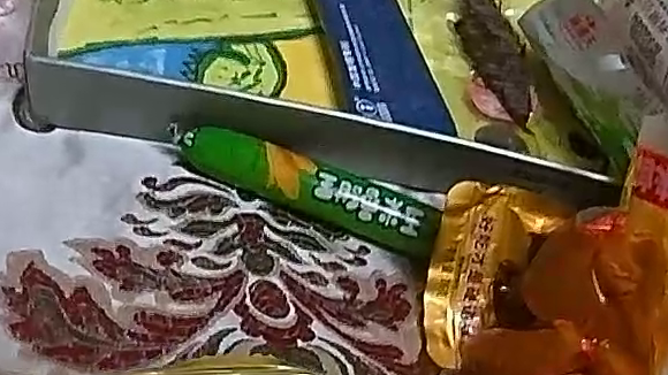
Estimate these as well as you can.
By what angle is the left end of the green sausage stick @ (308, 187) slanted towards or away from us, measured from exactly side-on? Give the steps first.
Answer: Ends: left (178, 139); right (436, 238)
Axis, right to left (right, down, forward): (-0.93, -0.36, -0.03)
Result: 0 degrees
